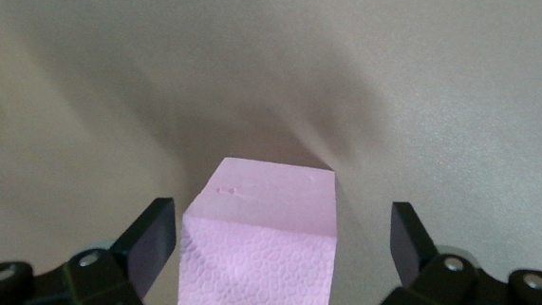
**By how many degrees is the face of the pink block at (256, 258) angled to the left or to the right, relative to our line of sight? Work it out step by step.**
Normal (right, down, forward): x=-0.15, y=0.20, z=-0.97
Result: left by 11 degrees

